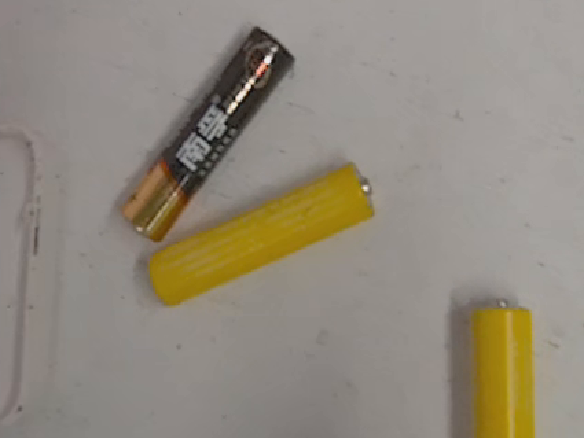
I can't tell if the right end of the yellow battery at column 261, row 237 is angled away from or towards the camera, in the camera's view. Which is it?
Towards the camera
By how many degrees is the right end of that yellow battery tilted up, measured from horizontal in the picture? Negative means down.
25
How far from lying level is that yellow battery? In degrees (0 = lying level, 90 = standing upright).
0 degrees
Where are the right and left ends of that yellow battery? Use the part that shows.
column 368, row 188 and column 153, row 286
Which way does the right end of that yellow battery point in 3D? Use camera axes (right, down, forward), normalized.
(0.90, -0.39, -0.17)
